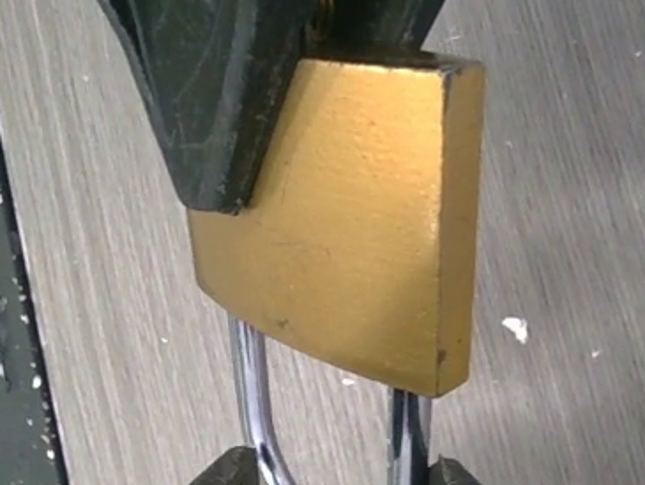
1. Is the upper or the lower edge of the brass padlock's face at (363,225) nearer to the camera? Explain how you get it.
Normal (right, down, forward): [-0.62, 0.29, -0.73]
Result: upper
